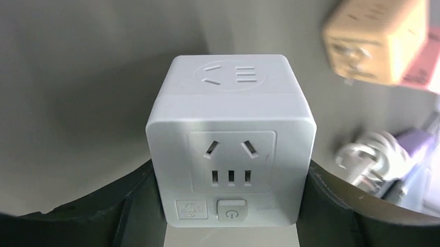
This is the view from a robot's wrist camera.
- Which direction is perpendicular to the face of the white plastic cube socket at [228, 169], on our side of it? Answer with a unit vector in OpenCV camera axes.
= [0.04, 0.50, -0.86]
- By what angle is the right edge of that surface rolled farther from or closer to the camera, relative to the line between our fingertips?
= 5° farther from the camera
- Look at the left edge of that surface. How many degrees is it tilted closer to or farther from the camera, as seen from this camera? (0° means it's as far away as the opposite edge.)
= 5° closer to the camera
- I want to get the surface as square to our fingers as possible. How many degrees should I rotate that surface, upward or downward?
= Turn it 20° downward
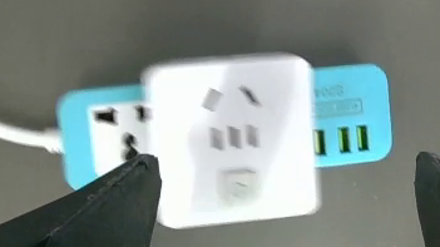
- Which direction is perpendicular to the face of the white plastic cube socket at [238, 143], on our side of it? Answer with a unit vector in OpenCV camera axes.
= [-0.01, 0.13, -0.99]
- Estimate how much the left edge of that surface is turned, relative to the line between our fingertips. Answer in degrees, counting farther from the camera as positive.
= -8
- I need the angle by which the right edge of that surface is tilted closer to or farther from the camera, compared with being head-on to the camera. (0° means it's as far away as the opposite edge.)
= 2° farther from the camera
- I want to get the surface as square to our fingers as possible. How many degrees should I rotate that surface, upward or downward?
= Turn it 45° downward
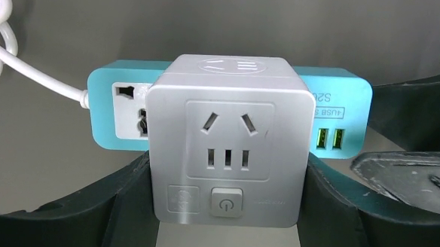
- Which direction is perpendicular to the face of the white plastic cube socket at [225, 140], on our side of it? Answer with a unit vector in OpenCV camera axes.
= [-0.02, 0.32, -0.95]
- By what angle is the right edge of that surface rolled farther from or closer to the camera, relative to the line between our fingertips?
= 1° farther from the camera
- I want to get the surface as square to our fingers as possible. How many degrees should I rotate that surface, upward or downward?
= Turn it 33° downward
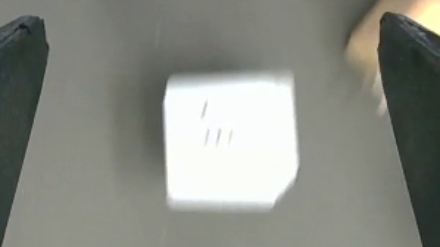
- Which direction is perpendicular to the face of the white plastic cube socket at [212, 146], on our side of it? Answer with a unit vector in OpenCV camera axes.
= [-0.18, 0.07, -0.98]
